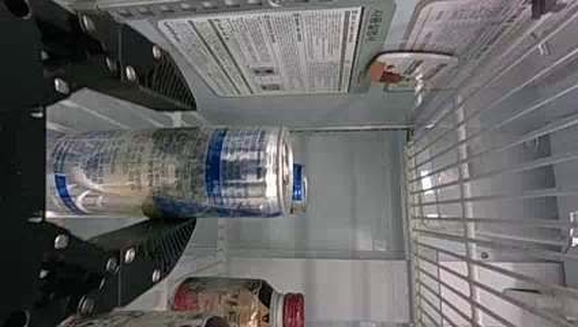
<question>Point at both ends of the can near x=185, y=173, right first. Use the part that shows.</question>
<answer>x=292, y=174 and x=47, y=173</answer>
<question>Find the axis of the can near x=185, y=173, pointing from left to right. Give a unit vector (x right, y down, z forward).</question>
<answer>(1.00, 0.00, -0.10)</answer>
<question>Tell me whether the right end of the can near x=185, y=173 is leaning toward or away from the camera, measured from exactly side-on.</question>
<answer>Toward.</answer>
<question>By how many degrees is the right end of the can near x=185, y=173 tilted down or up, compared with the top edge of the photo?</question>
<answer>0 degrees.</answer>
